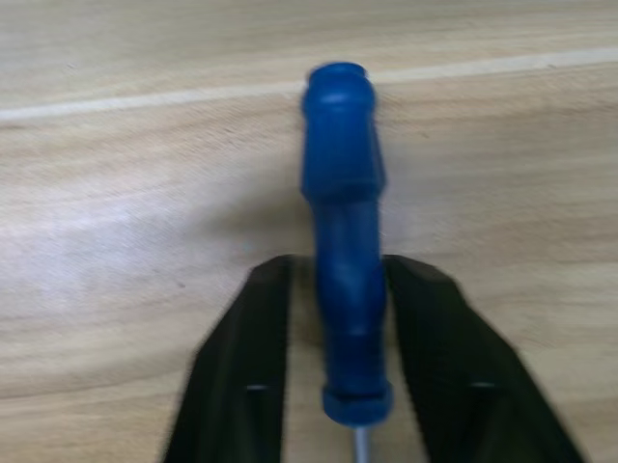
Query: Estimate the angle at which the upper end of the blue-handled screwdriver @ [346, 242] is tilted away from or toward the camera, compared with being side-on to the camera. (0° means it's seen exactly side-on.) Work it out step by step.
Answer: Ends: upper [332, 63]; lower [359, 427]
Axis, lower to upper (right, down, forward): [-0.08, -1.00, -0.04]
Result: toward the camera by 5 deg
